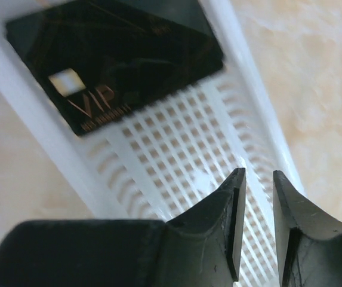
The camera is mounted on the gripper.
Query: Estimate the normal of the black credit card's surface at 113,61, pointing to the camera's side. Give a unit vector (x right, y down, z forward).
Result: x=0.08, y=0.20, z=-0.98
